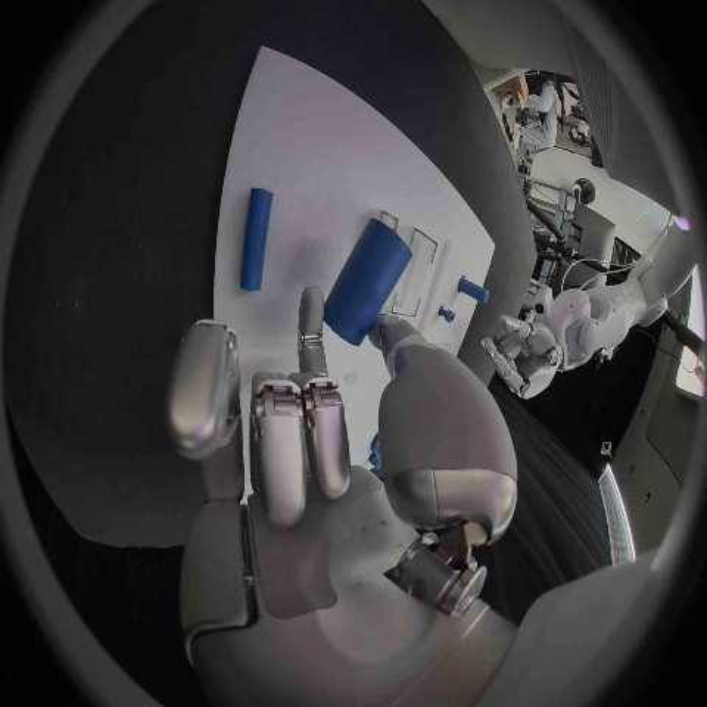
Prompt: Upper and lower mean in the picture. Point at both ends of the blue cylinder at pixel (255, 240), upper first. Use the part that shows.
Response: (263, 189) and (250, 290)

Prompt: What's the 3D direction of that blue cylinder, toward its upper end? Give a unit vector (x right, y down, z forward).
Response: [0.28, -0.87, -0.42]

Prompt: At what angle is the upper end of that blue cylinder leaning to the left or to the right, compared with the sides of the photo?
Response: Right by 8 deg

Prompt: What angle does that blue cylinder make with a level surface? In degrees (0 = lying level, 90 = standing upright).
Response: 1 deg

